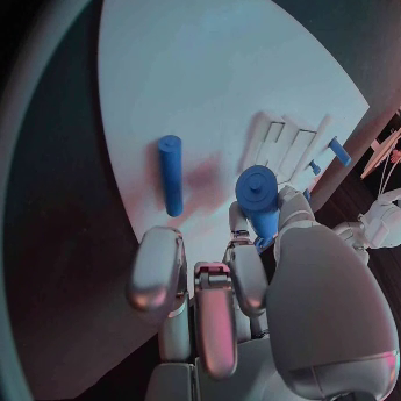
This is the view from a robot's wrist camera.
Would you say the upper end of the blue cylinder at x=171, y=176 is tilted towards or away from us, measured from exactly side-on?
Towards us
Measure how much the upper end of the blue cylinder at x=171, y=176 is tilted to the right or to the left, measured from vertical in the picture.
To the left by 5 degrees
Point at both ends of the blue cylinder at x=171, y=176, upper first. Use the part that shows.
x=169, y=135 and x=176, y=215
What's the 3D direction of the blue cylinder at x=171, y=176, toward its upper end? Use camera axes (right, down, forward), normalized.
(0.02, -0.67, -0.74)
